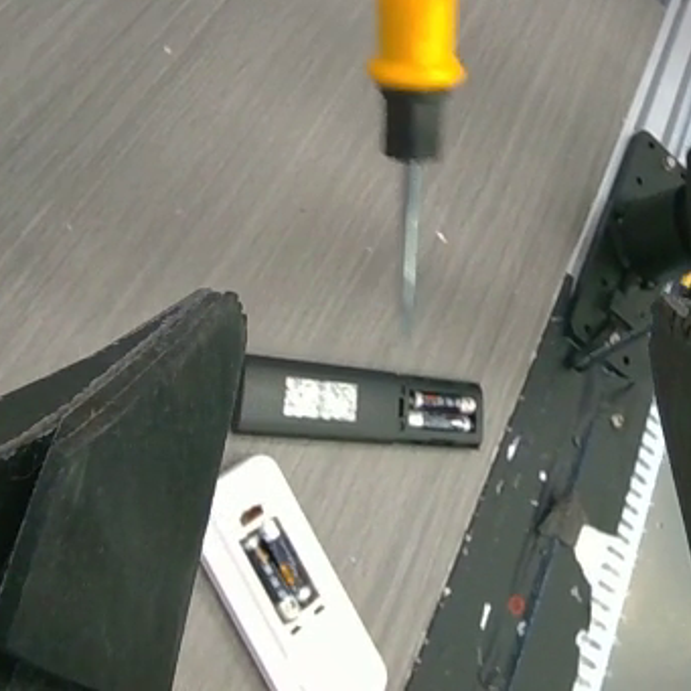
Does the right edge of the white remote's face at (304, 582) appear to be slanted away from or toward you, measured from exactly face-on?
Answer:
Away
